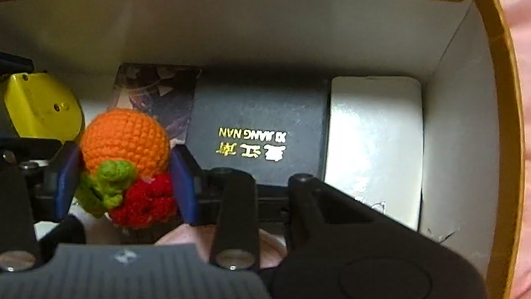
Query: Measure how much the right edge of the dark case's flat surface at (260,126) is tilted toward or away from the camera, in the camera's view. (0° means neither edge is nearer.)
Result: toward the camera by 4°
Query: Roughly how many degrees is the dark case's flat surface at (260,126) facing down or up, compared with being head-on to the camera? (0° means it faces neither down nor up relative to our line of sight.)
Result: up by 18°
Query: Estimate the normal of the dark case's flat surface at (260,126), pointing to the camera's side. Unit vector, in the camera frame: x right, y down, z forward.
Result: [-0.04, -0.24, -0.97]
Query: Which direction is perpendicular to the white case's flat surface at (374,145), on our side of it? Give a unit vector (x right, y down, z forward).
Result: [0.01, -0.21, -0.98]
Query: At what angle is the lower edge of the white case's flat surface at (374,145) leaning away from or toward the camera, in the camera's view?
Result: toward the camera by 13°
